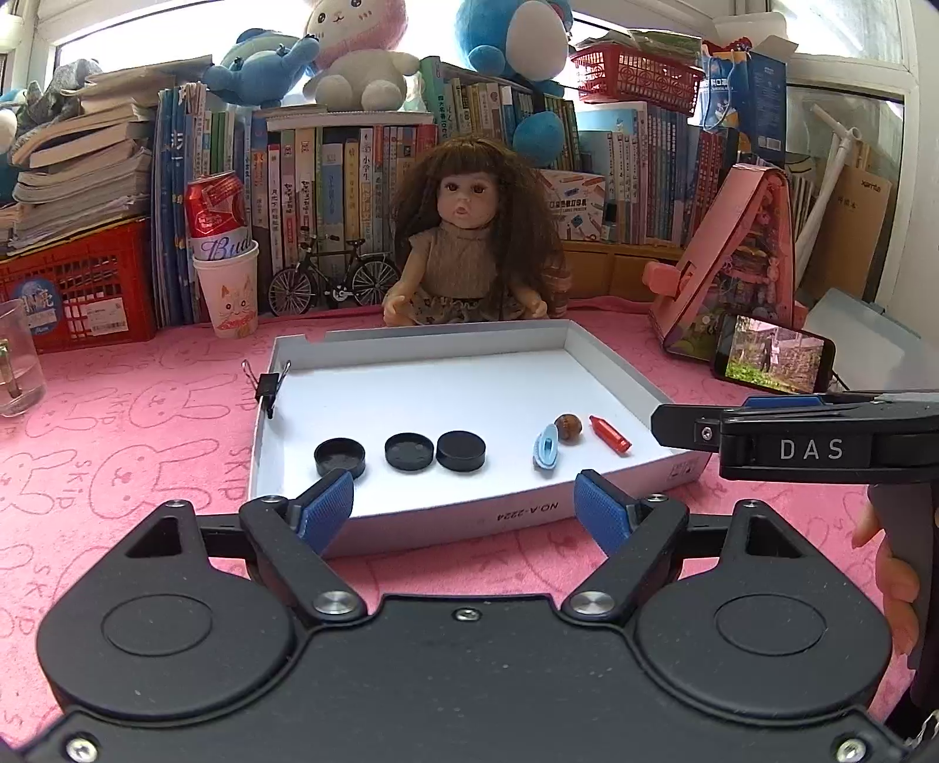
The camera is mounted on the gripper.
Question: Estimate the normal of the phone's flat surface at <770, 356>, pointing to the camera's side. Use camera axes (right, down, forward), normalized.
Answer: x=-0.29, y=0.15, z=-0.95

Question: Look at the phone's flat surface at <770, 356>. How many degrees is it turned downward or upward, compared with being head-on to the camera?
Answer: downward by 6 degrees

